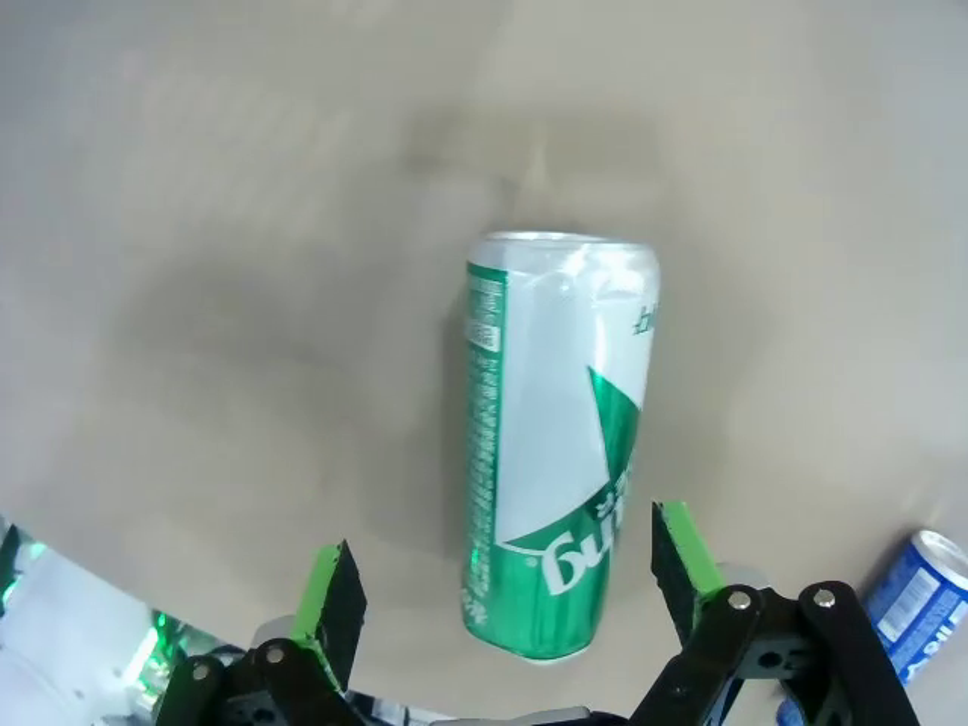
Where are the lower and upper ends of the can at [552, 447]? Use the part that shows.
[518, 659] and [578, 234]
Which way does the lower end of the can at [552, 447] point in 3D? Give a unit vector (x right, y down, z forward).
(-0.09, 0.96, 0.25)
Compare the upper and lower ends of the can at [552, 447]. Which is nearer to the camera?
the upper end
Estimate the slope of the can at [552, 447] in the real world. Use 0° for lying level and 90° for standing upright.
3 deg
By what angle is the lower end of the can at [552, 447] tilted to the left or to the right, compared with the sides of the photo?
8 deg to the left
